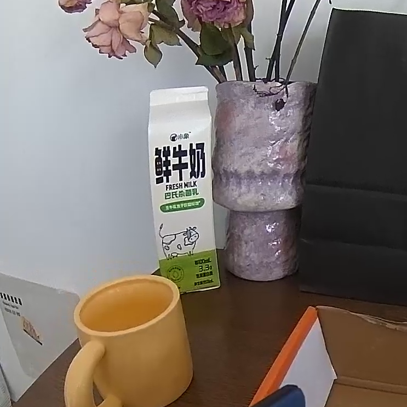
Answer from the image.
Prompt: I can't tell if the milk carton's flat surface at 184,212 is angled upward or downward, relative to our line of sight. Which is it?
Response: down

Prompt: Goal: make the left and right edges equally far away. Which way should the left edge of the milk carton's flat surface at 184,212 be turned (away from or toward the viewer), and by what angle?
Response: turn it away from the viewer by 5 degrees

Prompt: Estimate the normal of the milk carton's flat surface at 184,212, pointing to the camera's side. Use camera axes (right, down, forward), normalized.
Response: [0.13, 0.23, -0.96]

